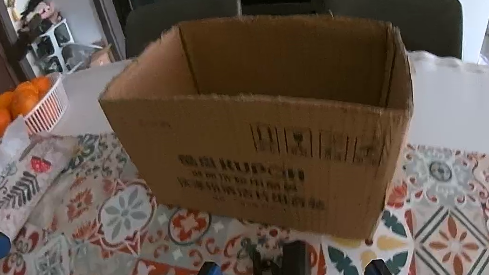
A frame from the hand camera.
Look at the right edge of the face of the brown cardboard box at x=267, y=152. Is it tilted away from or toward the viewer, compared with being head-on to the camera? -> toward
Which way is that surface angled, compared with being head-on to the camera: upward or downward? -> down
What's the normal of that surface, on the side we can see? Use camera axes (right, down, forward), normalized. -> (-0.34, 0.68, -0.65)
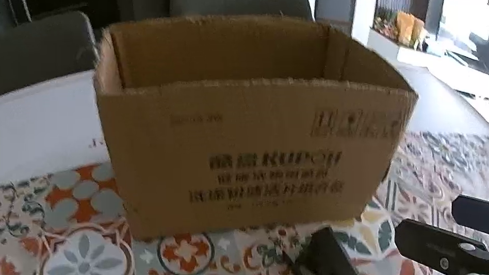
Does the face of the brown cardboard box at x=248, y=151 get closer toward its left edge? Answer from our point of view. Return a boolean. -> true
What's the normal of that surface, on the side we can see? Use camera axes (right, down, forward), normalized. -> (0.22, 0.61, -0.76)
